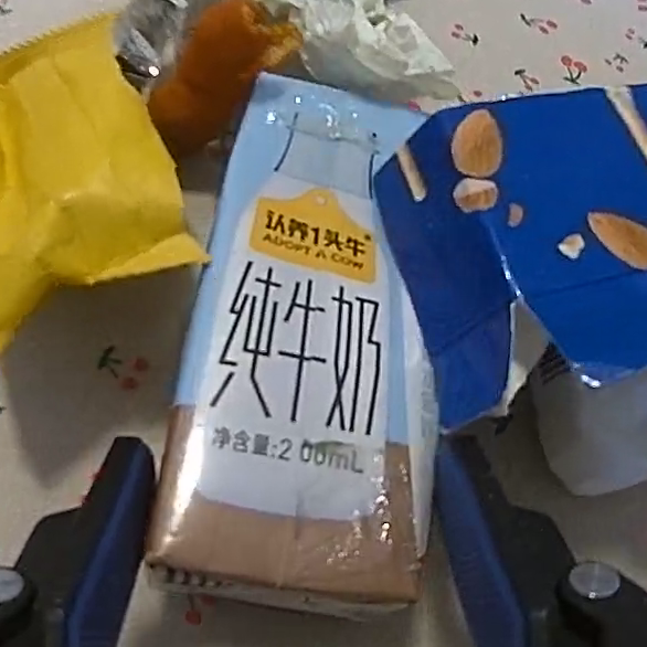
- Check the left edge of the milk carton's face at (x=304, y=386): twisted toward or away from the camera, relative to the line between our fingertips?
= toward
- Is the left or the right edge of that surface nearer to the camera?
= left
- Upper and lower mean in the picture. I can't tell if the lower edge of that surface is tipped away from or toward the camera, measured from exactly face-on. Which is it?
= toward
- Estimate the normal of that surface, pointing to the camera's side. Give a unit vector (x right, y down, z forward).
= (0.27, -0.46, -0.84)
